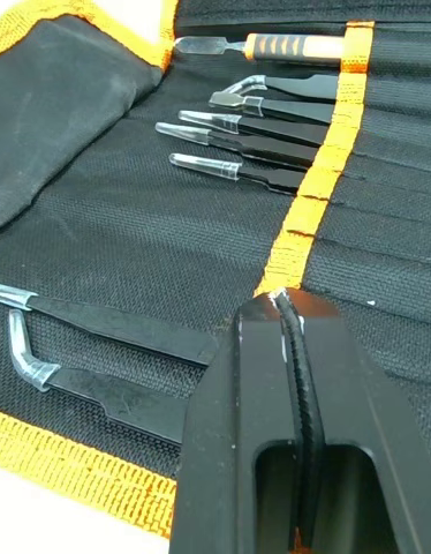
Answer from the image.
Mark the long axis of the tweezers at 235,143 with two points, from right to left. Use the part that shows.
314,159 and 155,126
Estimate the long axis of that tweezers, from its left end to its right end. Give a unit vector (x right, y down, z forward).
x=0.86, y=0.29, z=-0.41
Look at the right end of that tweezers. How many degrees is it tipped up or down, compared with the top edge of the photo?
12° down
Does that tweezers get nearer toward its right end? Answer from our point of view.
yes
